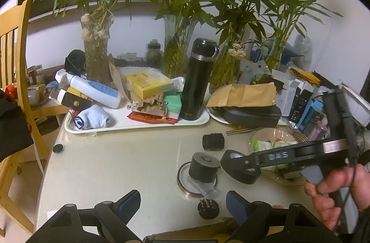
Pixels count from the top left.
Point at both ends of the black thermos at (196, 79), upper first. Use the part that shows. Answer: (206, 38) and (187, 120)
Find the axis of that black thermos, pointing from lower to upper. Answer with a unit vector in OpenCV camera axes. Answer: x=0.16, y=-0.79, z=-0.58
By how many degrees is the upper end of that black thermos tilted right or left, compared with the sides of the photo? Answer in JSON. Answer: {"direction": "right", "degrees": 13}
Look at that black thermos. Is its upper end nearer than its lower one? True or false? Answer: true
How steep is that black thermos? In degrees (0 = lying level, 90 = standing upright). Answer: 89 degrees
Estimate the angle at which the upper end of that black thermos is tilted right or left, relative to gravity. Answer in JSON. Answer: {"direction": "none", "degrees": 0}
